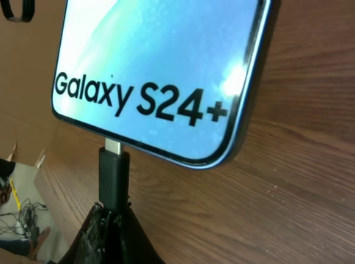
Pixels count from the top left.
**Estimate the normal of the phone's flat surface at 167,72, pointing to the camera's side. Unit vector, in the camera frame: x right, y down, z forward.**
[-0.36, -0.04, -0.93]

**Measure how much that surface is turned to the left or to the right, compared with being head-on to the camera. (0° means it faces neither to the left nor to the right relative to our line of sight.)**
24° left

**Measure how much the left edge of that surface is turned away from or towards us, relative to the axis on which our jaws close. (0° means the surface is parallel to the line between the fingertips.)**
34° away

